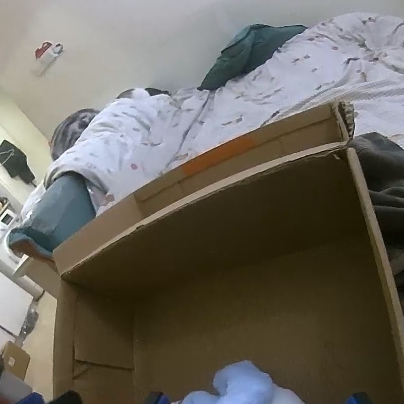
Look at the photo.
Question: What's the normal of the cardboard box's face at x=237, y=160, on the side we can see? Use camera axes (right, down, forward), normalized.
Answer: (-0.44, 0.12, -0.89)

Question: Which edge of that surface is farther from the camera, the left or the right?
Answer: the left edge

